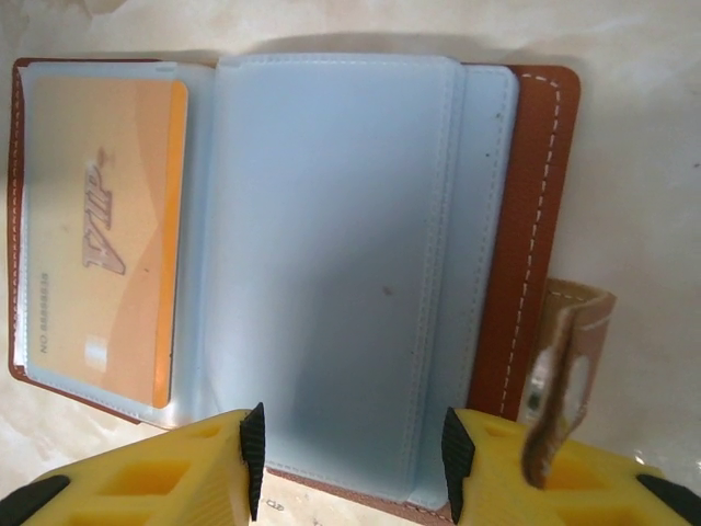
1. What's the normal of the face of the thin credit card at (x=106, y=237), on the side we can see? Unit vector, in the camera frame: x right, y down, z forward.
(-0.35, 0.10, -0.93)
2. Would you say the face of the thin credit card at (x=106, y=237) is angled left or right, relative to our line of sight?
left
